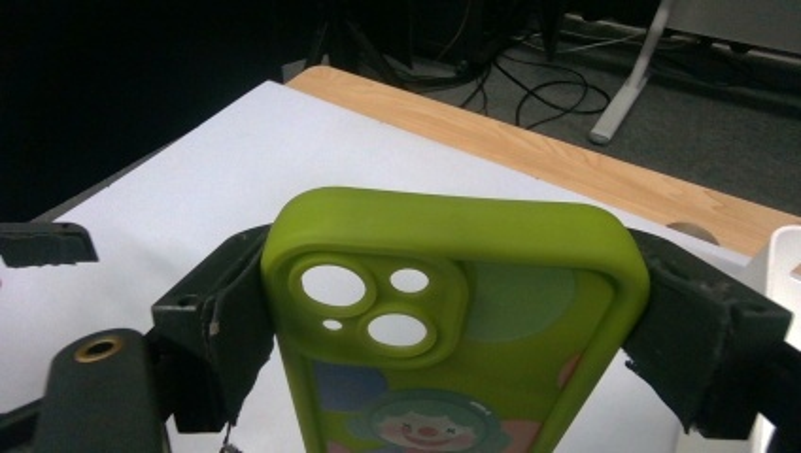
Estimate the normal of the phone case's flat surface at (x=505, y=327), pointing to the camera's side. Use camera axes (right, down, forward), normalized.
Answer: [-0.05, 0.58, -0.81]
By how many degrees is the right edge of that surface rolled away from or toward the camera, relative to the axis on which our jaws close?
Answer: toward the camera by 3 degrees
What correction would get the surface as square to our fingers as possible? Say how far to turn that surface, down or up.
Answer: turn it up by 17 degrees
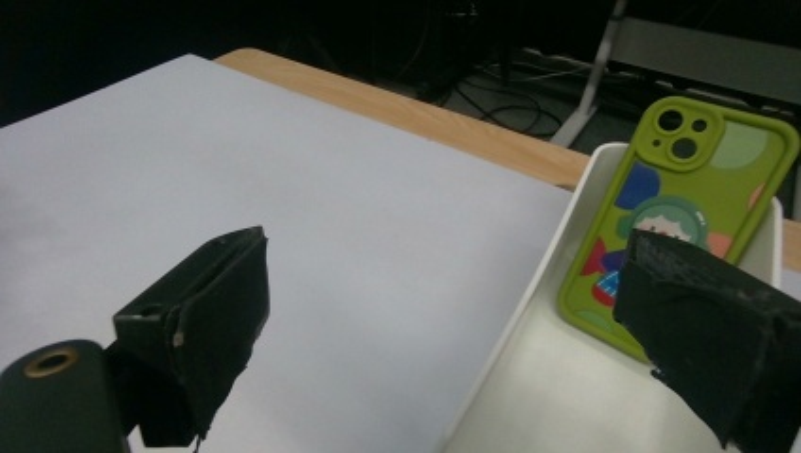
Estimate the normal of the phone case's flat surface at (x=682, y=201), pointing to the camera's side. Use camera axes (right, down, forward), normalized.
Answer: [-0.48, 0.01, -0.88]
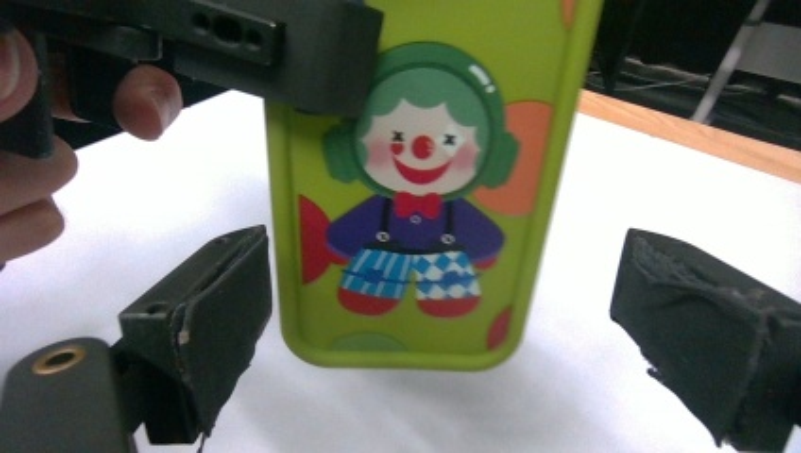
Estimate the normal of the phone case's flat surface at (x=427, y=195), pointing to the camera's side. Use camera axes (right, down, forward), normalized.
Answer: [0.02, 0.42, -0.91]
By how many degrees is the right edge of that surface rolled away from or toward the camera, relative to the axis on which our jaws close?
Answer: away from the camera by 1 degree
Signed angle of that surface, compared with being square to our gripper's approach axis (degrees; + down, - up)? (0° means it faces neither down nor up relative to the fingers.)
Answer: 7
